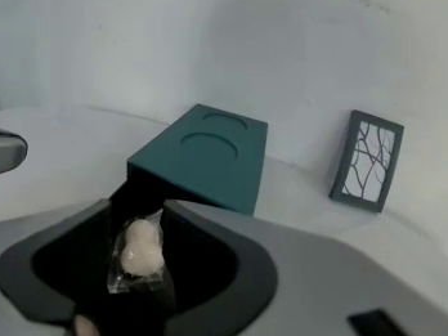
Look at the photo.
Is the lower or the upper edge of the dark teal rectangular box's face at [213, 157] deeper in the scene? the upper edge
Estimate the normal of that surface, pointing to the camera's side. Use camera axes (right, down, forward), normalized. (0.25, -0.76, -0.60)
